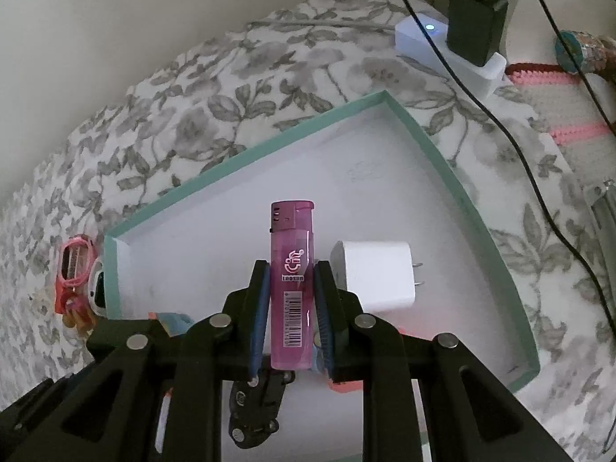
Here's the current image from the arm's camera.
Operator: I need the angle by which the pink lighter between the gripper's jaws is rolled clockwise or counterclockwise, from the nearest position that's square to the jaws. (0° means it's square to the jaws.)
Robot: 0°.
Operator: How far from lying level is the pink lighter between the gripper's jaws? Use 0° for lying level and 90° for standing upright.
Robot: 13°.
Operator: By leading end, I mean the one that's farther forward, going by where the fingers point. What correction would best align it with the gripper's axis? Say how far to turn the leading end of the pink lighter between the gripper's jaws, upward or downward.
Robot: Turn it 63° downward.
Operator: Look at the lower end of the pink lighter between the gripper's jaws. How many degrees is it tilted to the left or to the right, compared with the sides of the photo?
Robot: 0°.
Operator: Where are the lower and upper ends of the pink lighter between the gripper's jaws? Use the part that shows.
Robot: (292, 370) and (293, 200)
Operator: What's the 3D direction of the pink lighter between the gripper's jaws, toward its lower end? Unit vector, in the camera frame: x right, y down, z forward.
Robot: x=0.01, y=1.00, z=-0.08
